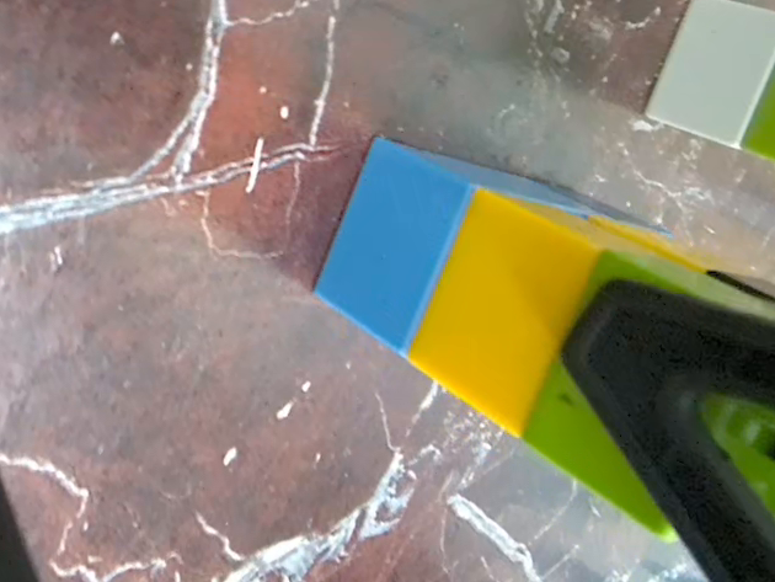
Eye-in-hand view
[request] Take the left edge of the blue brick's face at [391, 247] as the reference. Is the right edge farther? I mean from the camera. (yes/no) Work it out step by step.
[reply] Normal (right, down, forward): x=-0.23, y=0.14, z=-0.96
Result: No.
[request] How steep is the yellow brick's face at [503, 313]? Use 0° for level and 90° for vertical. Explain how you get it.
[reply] Normal (right, down, forward): x=-0.17, y=0.23, z=-0.96
Up: x=0.78, y=0.47, z=-0.42
Result: 68°.
